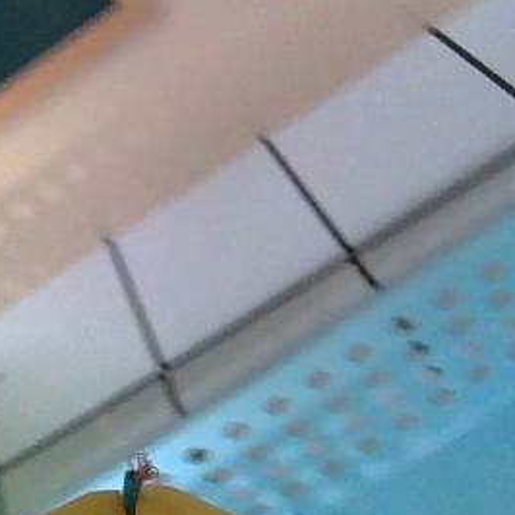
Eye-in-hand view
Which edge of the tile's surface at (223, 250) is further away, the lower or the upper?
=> upper
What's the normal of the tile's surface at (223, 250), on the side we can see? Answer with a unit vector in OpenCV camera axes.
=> [-0.37, -0.54, -0.75]
